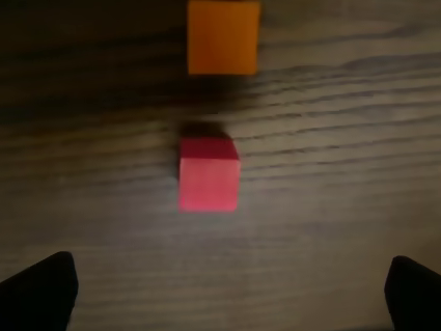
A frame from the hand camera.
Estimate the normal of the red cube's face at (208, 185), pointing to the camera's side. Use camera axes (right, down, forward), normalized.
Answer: [0.10, 0.40, -0.91]
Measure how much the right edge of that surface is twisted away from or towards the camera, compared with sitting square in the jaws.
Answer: away by 11°
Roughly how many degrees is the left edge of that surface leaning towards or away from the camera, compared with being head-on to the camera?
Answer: towards by 5°
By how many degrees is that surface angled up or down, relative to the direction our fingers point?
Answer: up by 5°
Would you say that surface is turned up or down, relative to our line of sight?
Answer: down
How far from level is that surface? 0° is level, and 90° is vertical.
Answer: 1°
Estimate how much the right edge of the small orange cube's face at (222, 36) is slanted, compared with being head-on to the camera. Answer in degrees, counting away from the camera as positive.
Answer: 7
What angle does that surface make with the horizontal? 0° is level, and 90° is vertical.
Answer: 2°
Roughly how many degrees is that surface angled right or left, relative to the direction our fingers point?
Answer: right by 11°
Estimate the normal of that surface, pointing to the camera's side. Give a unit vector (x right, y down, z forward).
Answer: [0.11, 0.45, -0.89]
